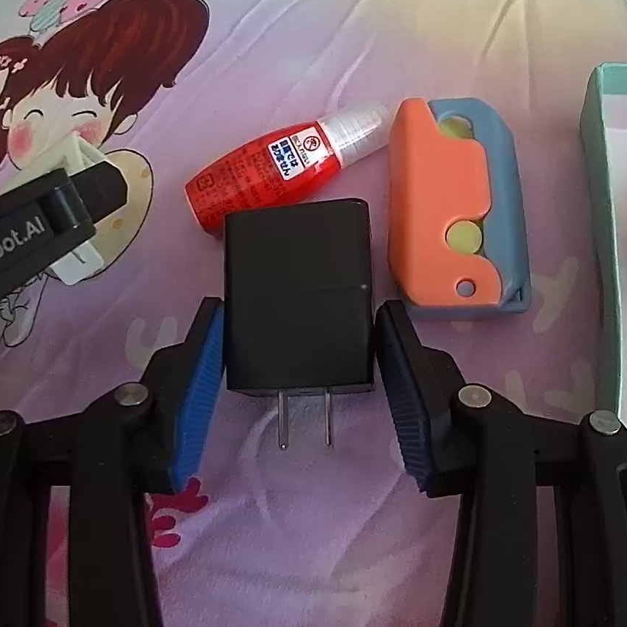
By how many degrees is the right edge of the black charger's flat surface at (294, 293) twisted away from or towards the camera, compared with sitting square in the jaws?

Towards by 8°

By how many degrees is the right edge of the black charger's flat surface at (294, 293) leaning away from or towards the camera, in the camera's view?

Towards by 9°

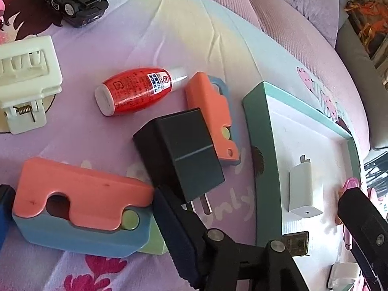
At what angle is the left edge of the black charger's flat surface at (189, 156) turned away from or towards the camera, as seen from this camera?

Towards by 38°

